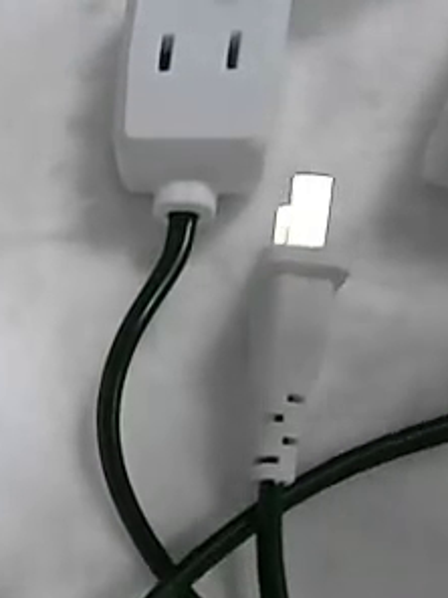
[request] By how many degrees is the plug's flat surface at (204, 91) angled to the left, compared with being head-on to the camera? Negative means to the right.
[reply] 0
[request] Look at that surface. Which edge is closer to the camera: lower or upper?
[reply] lower
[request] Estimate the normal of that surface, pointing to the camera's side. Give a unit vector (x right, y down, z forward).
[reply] (0.04, -0.31, -0.95)
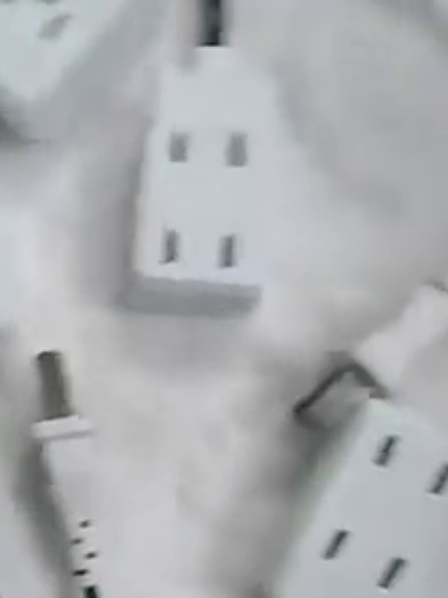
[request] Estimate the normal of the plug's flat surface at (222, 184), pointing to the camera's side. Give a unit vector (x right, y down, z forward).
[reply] (0.36, -0.31, -0.88)
